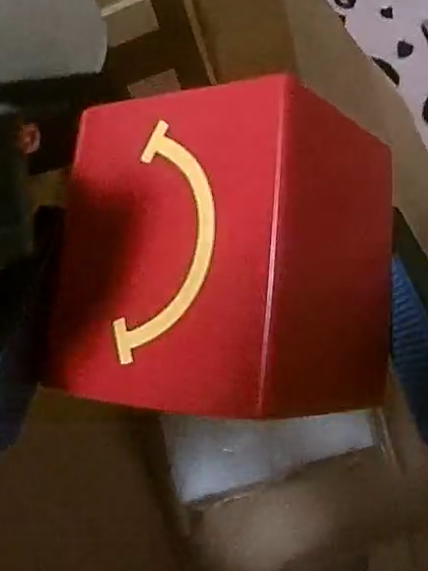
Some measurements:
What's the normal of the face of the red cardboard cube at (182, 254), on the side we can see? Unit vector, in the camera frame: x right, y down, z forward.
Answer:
(-0.49, -0.11, -0.86)
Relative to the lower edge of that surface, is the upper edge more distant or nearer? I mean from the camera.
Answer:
More distant.
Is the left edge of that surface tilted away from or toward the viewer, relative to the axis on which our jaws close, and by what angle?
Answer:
30 deg away from the viewer.
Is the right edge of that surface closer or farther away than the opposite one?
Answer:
Closer.
